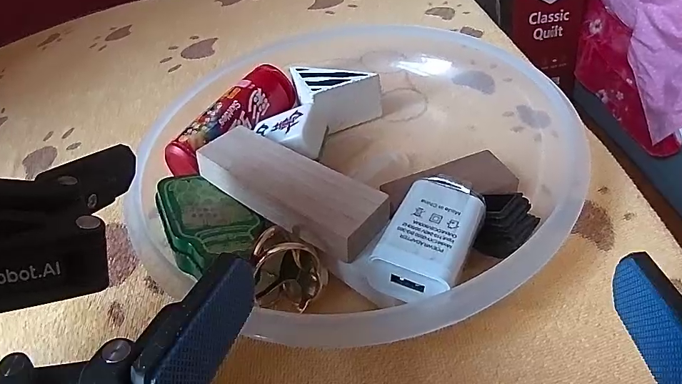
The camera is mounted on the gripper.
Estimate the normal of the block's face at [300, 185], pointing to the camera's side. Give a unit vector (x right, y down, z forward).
(-0.06, -0.72, -0.69)
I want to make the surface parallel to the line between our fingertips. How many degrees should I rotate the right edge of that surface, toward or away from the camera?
Turn it 4 degrees toward the camera
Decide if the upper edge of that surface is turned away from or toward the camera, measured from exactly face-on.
Away from the camera
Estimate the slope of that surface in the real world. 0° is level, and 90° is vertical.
5 degrees
